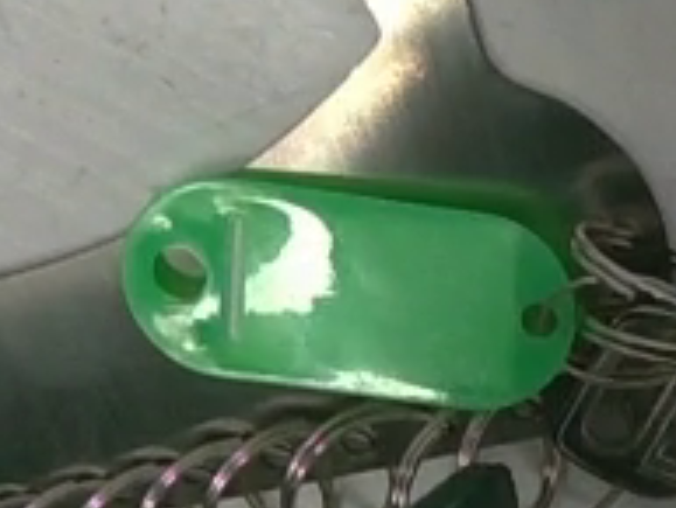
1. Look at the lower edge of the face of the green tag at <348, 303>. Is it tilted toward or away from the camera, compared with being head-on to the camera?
away
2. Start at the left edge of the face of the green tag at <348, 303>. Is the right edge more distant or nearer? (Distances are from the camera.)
nearer
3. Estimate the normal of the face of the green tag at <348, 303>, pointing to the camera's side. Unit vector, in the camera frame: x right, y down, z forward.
(-0.31, 0.29, -0.90)
